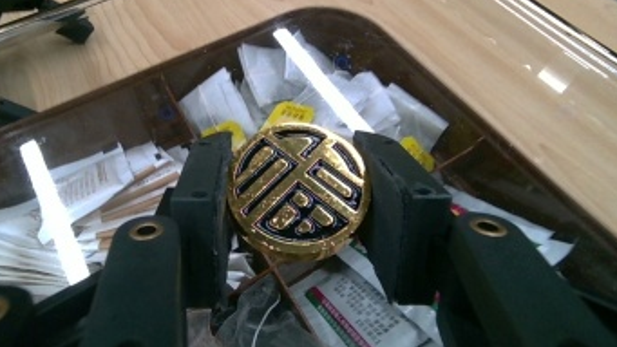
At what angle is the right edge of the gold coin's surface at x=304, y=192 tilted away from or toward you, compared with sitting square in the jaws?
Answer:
Toward by 5 degrees
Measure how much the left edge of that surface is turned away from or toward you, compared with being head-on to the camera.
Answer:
Toward by 2 degrees
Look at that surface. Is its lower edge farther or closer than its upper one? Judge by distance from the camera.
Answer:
Closer
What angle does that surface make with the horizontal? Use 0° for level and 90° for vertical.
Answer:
3 degrees
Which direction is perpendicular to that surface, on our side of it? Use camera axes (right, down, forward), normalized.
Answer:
[0.03, -0.45, -0.89]
